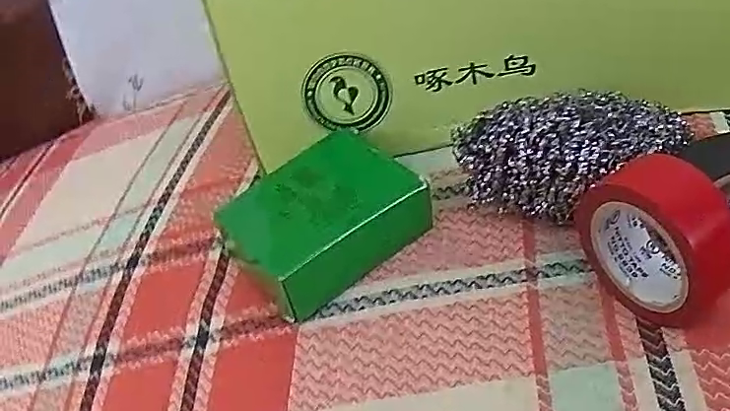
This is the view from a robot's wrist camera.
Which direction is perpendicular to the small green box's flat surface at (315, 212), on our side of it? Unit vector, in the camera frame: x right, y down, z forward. [-0.27, -0.77, -0.58]
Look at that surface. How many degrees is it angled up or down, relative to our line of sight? 54 degrees up.
